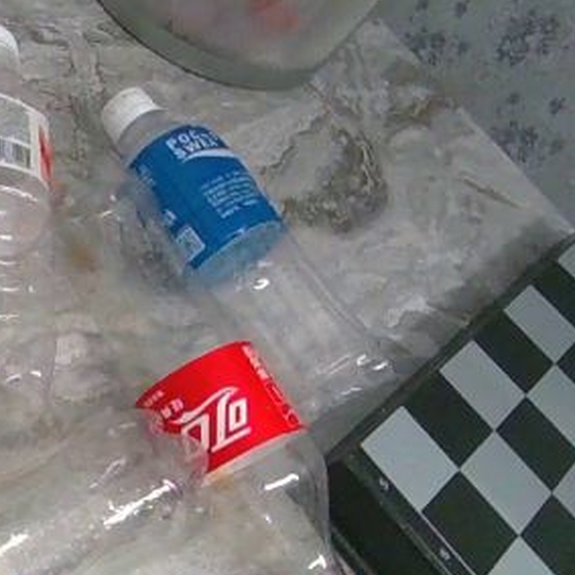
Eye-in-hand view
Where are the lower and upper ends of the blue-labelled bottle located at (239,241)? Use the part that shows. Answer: (358,398) and (122,90)
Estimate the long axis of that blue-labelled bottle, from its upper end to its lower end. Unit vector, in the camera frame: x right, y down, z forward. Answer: x=0.58, y=0.79, z=-0.18
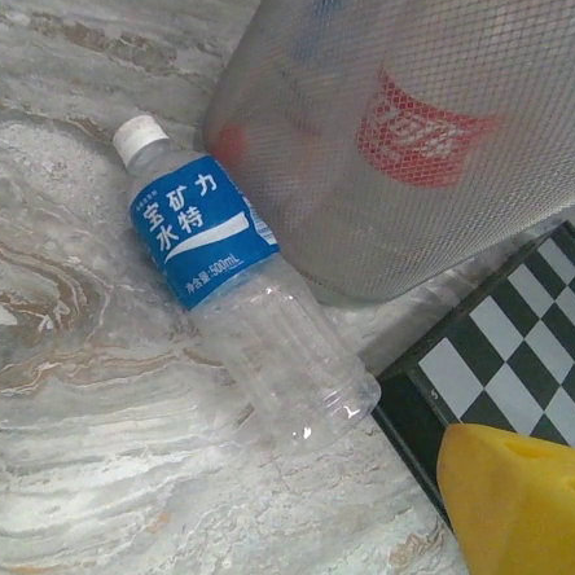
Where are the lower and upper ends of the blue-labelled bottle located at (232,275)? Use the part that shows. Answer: (339,436) and (129,120)
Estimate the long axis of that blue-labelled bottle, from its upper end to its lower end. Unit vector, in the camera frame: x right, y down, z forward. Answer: x=0.55, y=0.83, z=0.01
